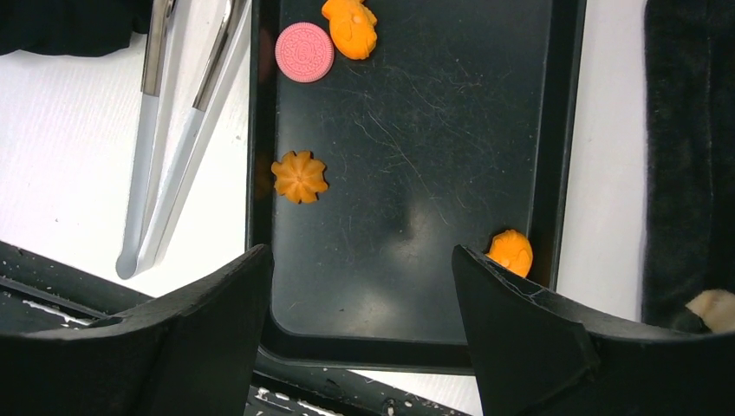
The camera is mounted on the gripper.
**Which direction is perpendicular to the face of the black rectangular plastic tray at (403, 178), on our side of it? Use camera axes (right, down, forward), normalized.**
x=0.00, y=0.09, z=-1.00

